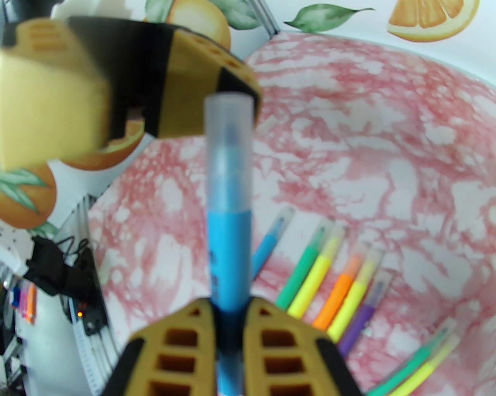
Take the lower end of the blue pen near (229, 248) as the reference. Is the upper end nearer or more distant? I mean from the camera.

nearer

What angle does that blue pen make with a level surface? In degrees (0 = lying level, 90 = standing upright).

38 deg

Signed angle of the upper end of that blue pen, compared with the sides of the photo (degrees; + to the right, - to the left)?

0

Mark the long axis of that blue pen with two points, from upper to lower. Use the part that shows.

(228, 92) and (231, 395)

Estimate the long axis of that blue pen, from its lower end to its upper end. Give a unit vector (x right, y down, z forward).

x=0.00, y=-0.99, z=-0.16

